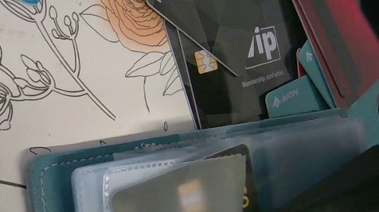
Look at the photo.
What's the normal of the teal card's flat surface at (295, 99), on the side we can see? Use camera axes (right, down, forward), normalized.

x=0.72, y=-0.15, z=-0.68

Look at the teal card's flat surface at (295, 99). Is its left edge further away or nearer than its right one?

nearer

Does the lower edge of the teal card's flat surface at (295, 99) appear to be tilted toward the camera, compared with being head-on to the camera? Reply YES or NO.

YES

